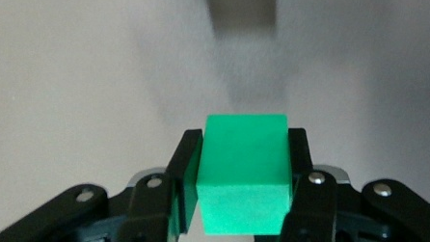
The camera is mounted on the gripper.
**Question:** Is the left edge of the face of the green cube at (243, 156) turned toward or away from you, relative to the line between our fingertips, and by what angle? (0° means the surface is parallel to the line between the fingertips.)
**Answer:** toward by 2 degrees

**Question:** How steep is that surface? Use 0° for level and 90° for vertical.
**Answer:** 89 degrees

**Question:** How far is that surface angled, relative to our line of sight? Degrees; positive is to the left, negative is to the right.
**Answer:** 2

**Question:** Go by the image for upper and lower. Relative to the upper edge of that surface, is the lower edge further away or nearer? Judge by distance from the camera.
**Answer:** nearer

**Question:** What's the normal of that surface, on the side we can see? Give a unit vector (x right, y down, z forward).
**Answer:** x=-0.07, y=-0.69, z=-0.72

